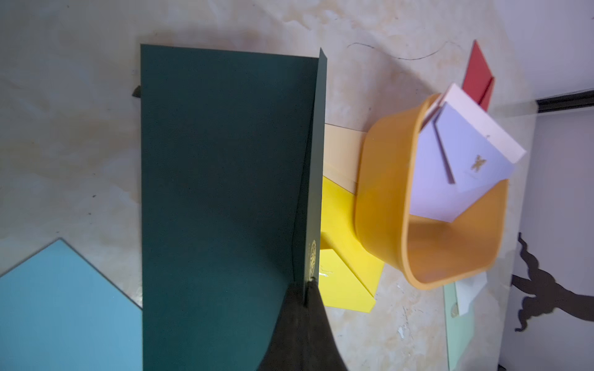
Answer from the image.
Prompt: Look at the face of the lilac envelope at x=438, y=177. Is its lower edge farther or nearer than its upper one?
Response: farther

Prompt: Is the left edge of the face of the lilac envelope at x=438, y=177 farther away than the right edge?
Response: no

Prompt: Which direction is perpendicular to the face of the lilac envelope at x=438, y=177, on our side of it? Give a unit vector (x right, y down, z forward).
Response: x=0.31, y=0.69, z=-0.66

